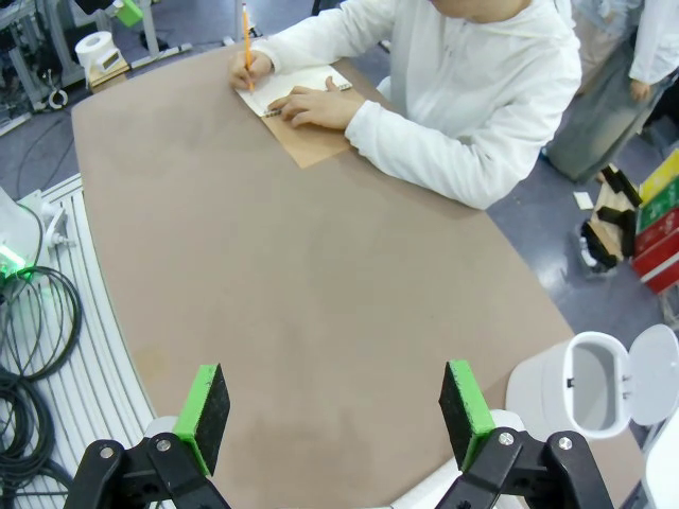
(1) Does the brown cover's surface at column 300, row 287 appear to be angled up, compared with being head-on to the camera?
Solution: Yes.
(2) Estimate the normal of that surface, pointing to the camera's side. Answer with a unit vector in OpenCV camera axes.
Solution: x=0.13, y=-0.46, z=-0.88
